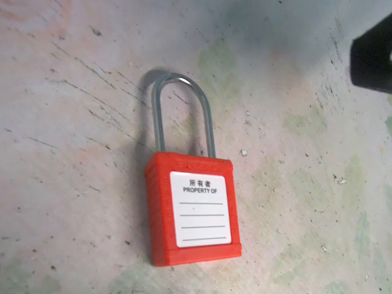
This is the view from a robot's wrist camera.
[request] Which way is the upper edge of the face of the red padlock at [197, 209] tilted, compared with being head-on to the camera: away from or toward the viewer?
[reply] Away.
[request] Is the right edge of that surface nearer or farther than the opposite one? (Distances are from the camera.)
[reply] Farther.
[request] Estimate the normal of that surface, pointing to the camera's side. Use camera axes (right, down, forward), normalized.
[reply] x=0.42, y=-0.37, z=-0.83
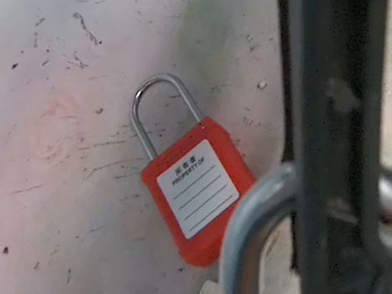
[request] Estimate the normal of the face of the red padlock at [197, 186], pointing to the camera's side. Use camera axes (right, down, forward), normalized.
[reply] x=-0.43, y=-0.28, z=-0.86
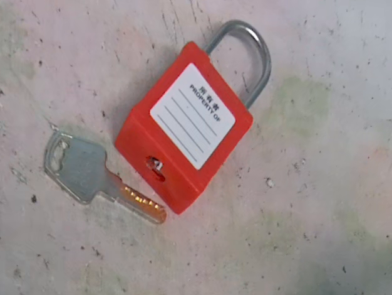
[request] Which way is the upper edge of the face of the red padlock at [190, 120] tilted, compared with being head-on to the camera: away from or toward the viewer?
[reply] Away.
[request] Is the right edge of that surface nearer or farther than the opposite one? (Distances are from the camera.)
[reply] Farther.
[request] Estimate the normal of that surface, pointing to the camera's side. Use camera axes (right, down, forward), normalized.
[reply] x=0.46, y=-0.46, z=-0.75
